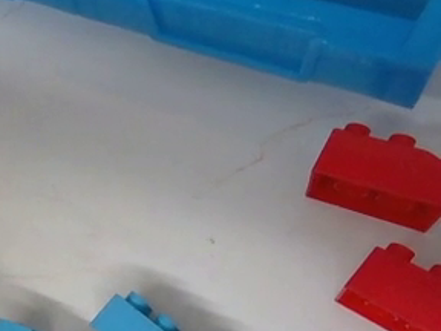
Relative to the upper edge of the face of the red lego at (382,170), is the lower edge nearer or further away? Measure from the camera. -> nearer
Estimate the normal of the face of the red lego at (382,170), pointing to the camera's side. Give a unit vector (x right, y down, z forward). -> (-0.05, -0.38, -0.92)
